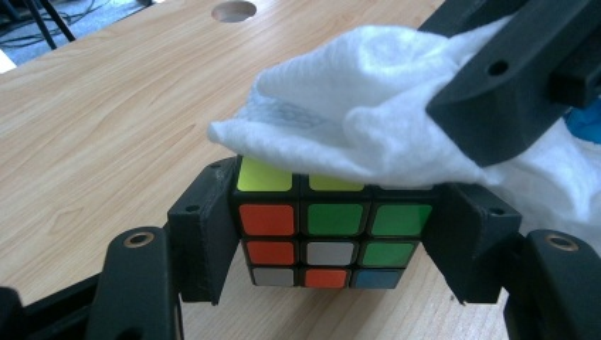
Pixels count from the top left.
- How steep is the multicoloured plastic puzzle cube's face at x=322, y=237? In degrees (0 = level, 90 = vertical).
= 77°
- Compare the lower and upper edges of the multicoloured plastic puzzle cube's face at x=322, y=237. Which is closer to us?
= the upper edge
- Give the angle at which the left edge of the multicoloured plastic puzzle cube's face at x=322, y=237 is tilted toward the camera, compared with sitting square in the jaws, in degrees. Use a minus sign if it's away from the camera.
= -1
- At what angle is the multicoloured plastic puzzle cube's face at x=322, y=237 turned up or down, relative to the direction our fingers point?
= down by 24°
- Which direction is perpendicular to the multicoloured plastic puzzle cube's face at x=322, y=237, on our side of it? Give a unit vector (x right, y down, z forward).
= (-0.02, 0.66, -0.76)
